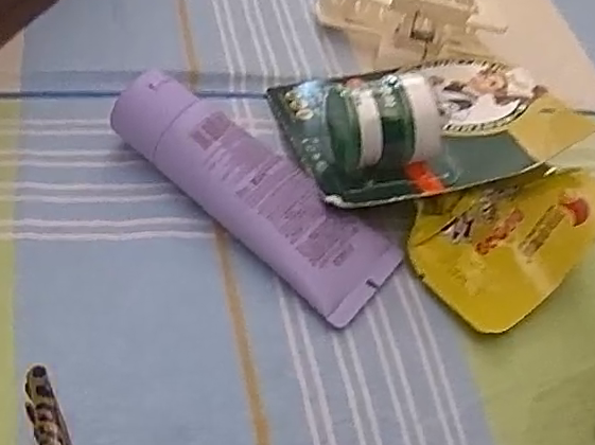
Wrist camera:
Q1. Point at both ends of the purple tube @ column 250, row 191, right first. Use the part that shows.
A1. column 374, row 297 and column 124, row 89

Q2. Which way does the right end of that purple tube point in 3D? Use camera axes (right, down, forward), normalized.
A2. (0.76, 0.64, -0.08)

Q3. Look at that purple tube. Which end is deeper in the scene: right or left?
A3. Left.

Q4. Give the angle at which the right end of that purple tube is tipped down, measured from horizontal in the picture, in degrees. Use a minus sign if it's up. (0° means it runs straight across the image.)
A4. 40

